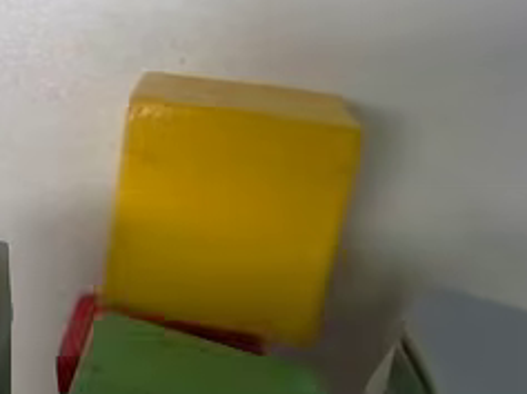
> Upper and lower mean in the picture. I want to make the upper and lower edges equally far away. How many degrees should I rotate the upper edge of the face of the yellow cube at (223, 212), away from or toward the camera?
Turn it away from the camera by 12 degrees
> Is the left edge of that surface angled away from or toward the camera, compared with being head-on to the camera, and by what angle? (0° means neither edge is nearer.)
Toward by 1 degree
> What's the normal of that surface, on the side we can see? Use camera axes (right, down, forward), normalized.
(0.05, 0.19, -0.98)
